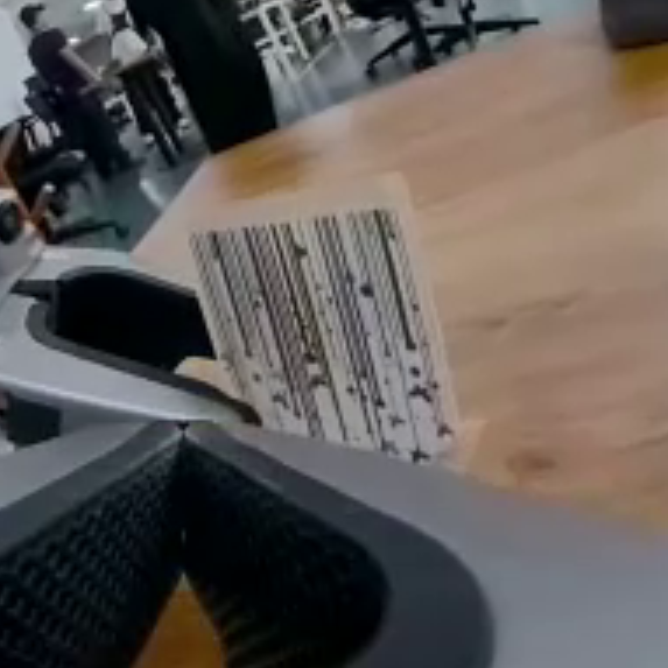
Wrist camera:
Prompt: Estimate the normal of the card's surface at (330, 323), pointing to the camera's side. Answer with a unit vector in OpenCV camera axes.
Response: [-0.45, 0.46, -0.76]

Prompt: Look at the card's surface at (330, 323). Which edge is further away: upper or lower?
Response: Lower

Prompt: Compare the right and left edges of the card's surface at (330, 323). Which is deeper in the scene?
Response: Left

